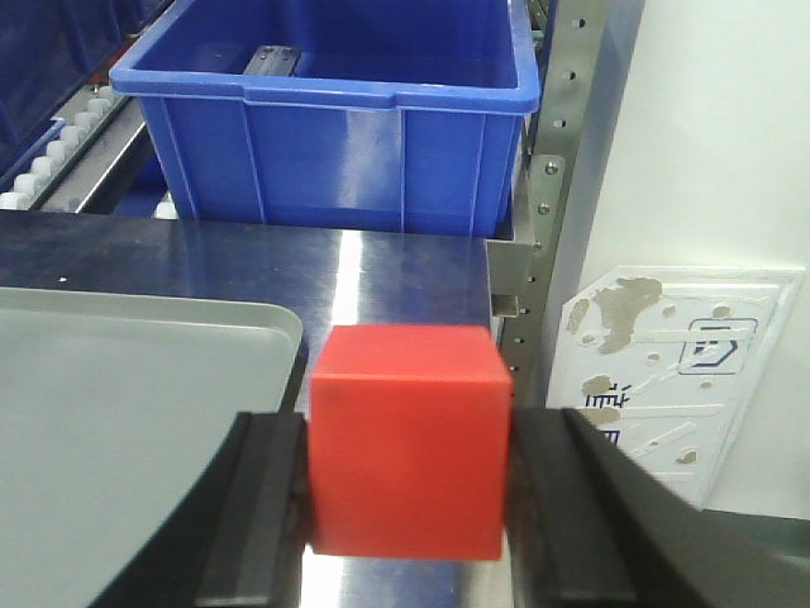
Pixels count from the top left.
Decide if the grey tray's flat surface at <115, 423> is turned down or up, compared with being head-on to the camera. Up.
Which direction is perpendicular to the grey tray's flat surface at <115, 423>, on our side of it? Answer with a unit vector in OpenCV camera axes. x=0.03, y=-0.78, z=-0.62
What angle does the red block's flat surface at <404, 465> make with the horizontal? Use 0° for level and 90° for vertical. 70°.
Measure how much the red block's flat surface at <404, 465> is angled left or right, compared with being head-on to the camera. 0°.
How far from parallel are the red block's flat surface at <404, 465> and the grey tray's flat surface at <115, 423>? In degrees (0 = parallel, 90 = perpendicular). 68°.
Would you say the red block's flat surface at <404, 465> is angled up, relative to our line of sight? No.
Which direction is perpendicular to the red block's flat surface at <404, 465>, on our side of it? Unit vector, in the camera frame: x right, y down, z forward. x=0.00, y=0.27, z=-0.96
